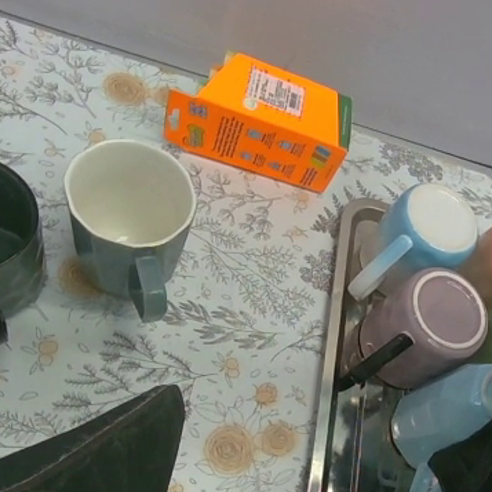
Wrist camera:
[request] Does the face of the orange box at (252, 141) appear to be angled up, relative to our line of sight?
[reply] Nope
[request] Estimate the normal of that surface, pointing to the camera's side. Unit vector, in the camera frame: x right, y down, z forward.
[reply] [-0.16, 0.83, -0.53]
